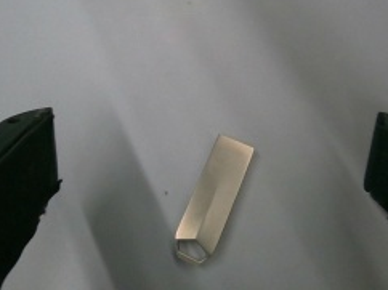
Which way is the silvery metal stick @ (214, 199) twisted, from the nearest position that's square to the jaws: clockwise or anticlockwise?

clockwise

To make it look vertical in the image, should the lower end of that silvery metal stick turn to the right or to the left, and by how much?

turn it right by 23 degrees

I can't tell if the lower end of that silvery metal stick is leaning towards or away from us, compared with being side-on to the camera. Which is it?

towards

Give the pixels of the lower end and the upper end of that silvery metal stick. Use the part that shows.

(187, 261) and (238, 140)

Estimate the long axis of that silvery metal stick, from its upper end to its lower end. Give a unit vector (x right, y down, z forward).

(-0.41, 0.88, -0.25)

